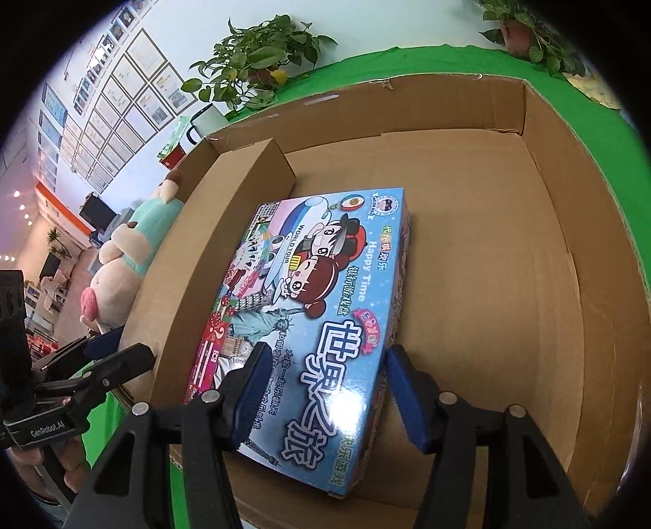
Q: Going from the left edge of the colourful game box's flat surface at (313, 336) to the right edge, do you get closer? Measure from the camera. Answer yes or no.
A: yes
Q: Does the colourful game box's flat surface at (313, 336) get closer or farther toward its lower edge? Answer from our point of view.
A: closer
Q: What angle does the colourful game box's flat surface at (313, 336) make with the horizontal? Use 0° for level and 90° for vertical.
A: 1 degree
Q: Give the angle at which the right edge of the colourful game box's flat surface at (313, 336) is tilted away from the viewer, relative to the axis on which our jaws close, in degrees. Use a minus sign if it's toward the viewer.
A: -22
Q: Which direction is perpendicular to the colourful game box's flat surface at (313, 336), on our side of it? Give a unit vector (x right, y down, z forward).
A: (-0.38, -0.51, -0.77)
